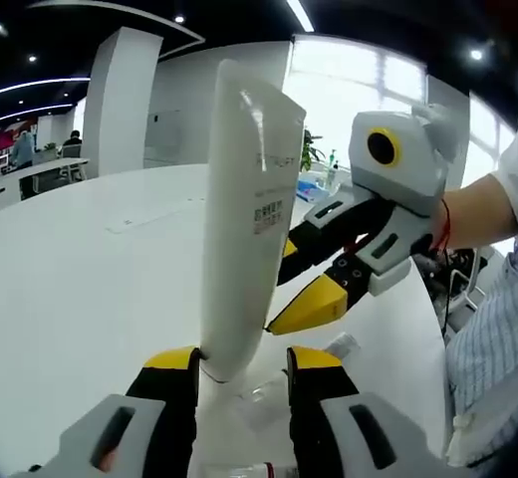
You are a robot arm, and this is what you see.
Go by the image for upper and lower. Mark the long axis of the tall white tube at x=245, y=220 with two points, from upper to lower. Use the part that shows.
x=264, y=62 and x=225, y=381
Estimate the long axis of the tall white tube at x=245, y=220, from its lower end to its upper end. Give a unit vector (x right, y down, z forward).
(0.14, -0.93, -0.33)
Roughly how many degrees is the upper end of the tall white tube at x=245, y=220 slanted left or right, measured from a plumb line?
left by 2 degrees
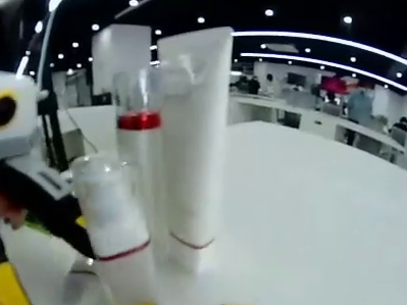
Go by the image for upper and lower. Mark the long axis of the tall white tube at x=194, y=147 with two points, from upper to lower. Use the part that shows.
x=194, y=26 and x=194, y=271
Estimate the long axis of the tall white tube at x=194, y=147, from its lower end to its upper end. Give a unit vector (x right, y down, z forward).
(0.02, -0.96, -0.27)
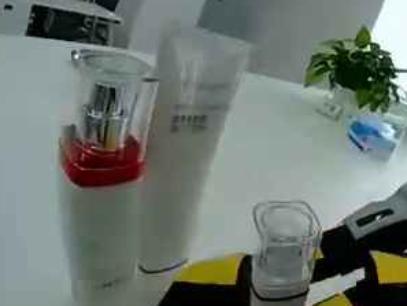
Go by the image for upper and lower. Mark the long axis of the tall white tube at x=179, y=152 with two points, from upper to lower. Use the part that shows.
x=211, y=32 and x=163, y=275
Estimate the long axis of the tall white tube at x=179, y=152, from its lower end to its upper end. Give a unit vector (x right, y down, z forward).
(0.22, -0.91, -0.36)
